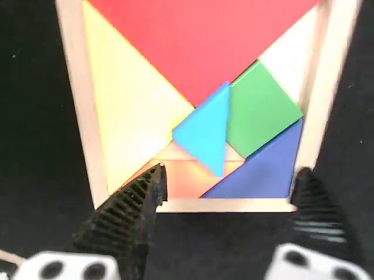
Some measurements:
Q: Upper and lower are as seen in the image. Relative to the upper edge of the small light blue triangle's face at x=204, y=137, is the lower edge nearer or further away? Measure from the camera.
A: further away
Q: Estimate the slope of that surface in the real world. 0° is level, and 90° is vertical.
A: 3°
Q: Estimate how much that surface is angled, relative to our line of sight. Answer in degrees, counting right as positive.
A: 6
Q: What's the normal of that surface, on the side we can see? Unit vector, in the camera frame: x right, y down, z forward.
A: x=0.04, y=0.46, z=-0.89
